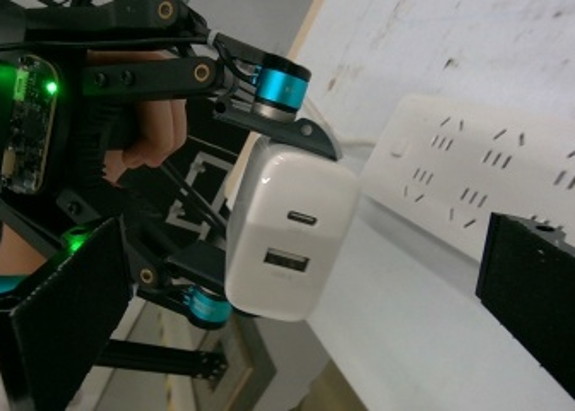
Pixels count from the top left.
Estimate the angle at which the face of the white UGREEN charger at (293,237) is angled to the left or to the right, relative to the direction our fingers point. To the left by 1°
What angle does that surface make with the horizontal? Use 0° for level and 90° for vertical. 68°
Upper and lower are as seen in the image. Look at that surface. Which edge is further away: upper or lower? The lower edge
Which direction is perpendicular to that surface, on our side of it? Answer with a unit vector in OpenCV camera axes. [0.05, 0.26, -0.96]
